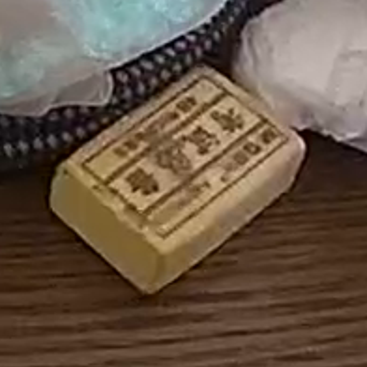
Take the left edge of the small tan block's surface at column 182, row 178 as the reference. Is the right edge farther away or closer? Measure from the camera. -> farther away
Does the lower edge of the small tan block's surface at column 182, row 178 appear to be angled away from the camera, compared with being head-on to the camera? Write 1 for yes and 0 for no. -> 0
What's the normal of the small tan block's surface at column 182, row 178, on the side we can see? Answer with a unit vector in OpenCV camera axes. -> [0.20, -0.57, -0.80]
